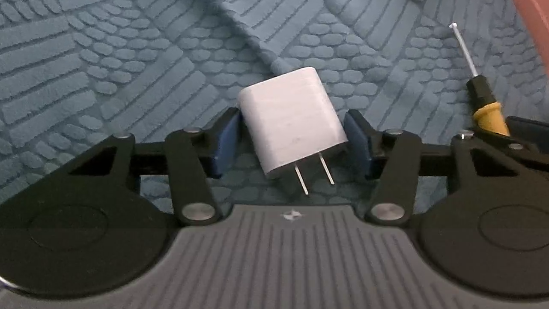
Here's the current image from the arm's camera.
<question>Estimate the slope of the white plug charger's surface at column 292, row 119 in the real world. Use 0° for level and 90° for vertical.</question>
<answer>5 degrees</answer>
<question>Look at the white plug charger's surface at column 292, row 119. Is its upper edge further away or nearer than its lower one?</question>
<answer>Further away</answer>
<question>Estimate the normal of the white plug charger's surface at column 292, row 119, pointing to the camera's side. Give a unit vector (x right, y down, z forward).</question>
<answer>[-0.04, -0.27, -0.96]</answer>
